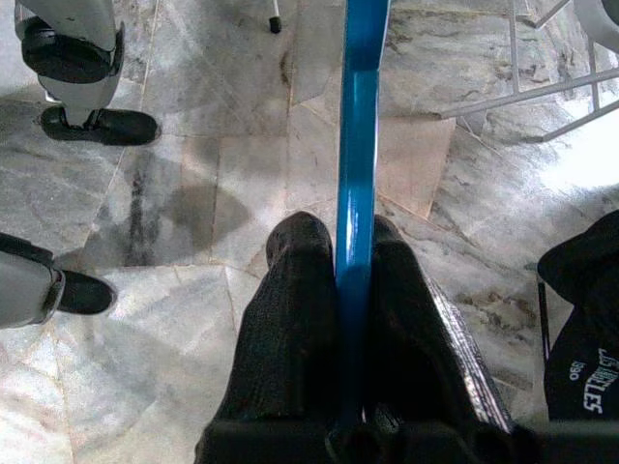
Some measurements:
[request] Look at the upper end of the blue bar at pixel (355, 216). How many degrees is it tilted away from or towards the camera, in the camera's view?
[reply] away by 4 degrees
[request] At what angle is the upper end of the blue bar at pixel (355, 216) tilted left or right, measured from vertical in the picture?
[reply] right by 2 degrees
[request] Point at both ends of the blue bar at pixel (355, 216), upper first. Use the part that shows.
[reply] (362, 0) and (349, 426)
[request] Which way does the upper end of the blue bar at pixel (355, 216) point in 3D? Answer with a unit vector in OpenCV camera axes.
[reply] [0.03, -1.00, 0.01]
